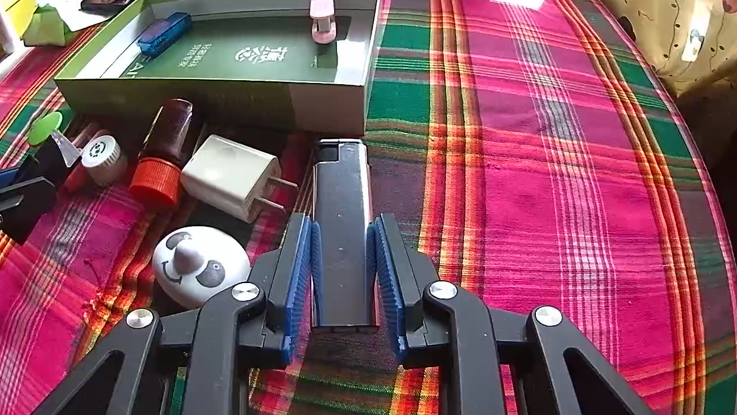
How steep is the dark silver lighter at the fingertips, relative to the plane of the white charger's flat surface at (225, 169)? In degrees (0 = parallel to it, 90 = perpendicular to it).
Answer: 1 deg
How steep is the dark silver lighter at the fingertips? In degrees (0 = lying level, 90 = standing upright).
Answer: 3 deg
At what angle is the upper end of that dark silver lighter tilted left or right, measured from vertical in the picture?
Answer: 3 deg left
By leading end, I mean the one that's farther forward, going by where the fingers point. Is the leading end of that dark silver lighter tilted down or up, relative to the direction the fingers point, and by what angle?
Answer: 35 deg up
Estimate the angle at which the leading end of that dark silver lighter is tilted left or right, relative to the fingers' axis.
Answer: 3 deg left
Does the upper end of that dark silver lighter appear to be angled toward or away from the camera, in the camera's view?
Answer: Away
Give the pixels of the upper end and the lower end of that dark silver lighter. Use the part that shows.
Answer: (336, 139) and (346, 331)
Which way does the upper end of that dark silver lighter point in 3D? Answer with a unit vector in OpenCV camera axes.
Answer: x=-0.09, y=-0.88, z=0.47
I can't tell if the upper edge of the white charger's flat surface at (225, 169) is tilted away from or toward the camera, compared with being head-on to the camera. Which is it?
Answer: Away
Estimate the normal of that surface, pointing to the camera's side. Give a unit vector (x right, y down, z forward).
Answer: x=0.03, y=-0.49, z=-0.87
